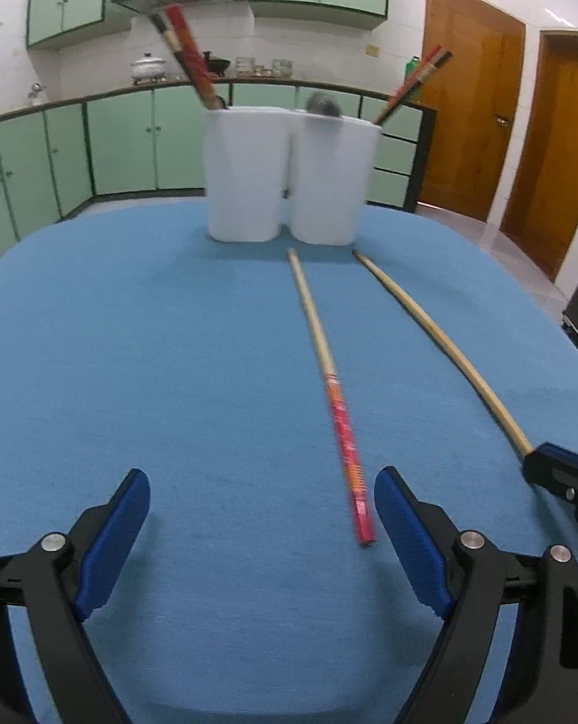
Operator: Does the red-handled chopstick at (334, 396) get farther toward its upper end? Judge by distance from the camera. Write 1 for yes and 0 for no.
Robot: 1
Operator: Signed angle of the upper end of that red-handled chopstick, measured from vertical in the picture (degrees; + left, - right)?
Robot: 15
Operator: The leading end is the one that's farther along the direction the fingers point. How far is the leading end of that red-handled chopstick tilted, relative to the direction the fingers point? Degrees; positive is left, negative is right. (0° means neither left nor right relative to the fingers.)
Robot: 4
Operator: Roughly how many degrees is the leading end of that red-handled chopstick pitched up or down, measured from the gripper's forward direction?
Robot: Up by 32 degrees.
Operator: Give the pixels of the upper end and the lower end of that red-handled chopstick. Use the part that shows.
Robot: (291, 249) and (369, 546)
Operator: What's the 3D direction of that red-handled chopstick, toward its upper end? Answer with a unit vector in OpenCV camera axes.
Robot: [-0.12, -0.70, 0.70]
